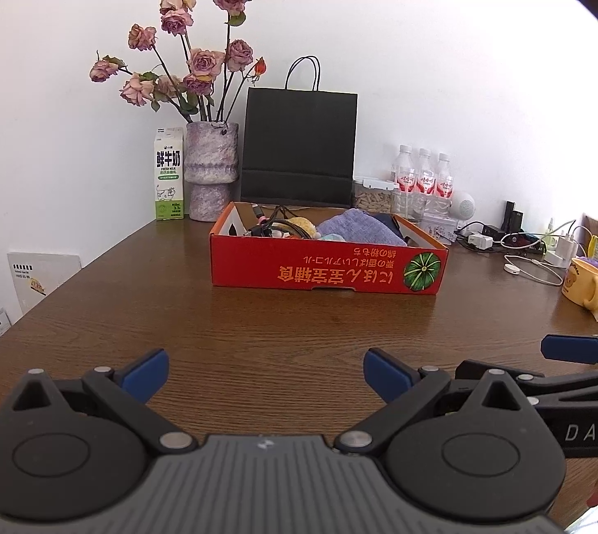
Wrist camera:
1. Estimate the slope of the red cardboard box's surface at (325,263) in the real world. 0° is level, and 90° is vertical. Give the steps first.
Normal (right, down, forward): (0.08, 0.43, -0.90)
Up: (0.08, -0.92, -0.37)
Result: 87 deg
